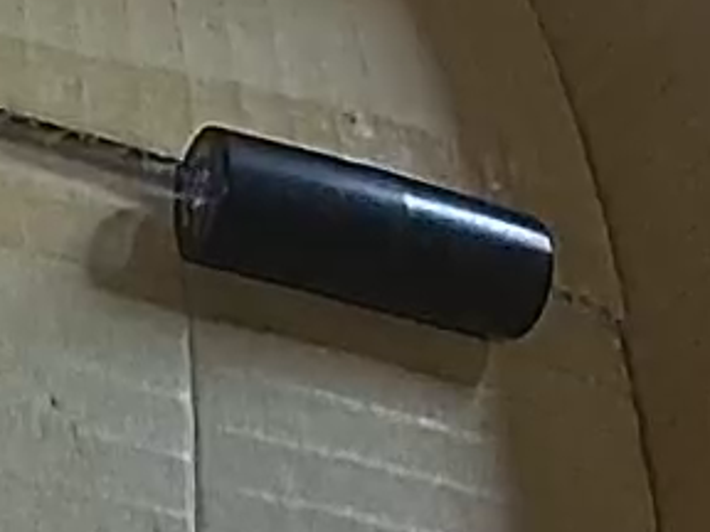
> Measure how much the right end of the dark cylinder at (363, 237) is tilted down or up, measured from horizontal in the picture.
17 deg down
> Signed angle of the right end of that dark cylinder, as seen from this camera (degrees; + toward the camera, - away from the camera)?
-27
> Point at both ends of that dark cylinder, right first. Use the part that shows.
(549, 296) and (173, 183)
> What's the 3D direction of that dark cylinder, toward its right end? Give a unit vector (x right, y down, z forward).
(0.87, 0.22, 0.44)
